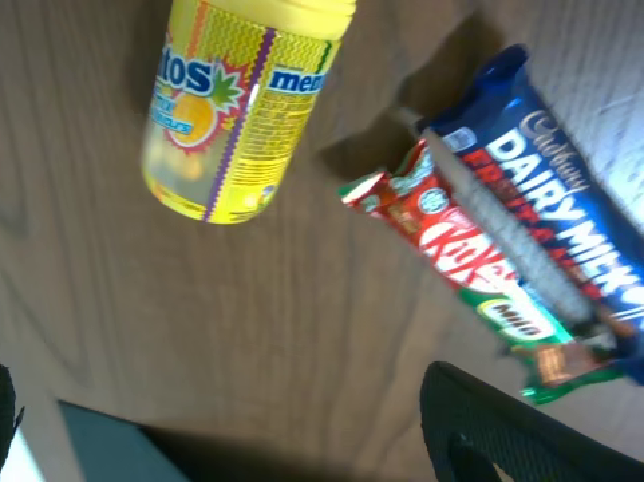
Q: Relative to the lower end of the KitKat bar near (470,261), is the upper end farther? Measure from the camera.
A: No.
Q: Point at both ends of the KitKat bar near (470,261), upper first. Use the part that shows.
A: (378,157) and (585,391)
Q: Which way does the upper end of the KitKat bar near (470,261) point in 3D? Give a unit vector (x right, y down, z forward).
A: [-0.64, -0.71, -0.28]
